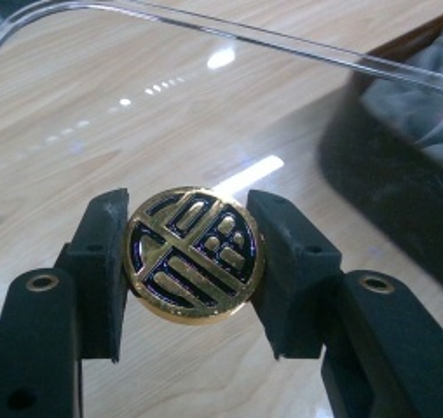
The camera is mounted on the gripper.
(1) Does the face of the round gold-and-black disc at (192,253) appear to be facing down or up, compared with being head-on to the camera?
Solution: up
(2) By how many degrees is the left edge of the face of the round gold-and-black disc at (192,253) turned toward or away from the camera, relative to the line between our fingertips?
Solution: 3° away
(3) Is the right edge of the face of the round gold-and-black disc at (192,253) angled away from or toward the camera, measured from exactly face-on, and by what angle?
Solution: 3° away
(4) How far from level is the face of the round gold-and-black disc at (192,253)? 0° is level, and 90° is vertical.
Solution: 9°
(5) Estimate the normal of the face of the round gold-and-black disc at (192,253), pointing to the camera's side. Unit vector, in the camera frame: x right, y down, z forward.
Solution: x=0.11, y=-0.40, z=-0.91
